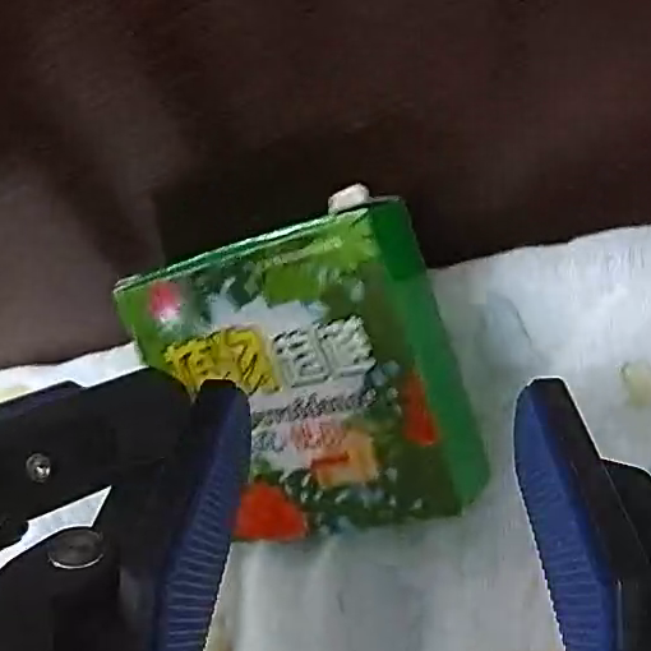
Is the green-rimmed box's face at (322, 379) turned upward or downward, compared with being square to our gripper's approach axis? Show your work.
Normal (right, down, forward): (-0.36, 0.26, -0.90)
Fingers: (0.06, -0.41, 0.91)
Result: up
